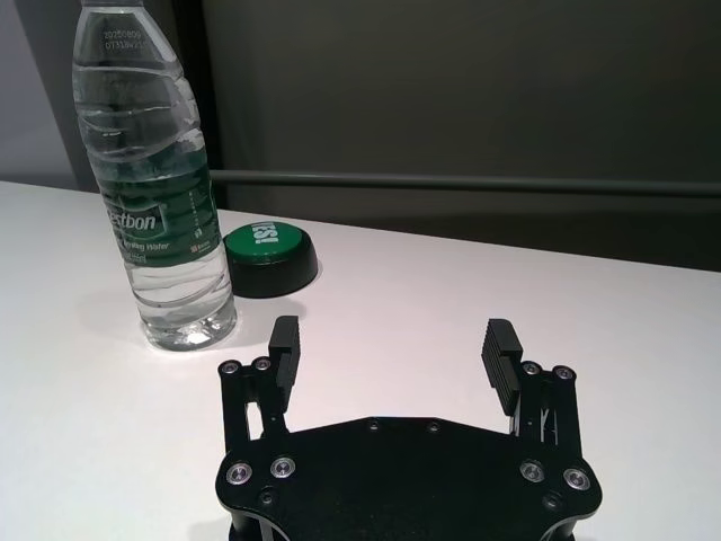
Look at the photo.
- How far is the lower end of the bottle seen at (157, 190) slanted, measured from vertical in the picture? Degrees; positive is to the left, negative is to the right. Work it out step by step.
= Ends: lower (199, 347); upper (106, 0)
Result: -15
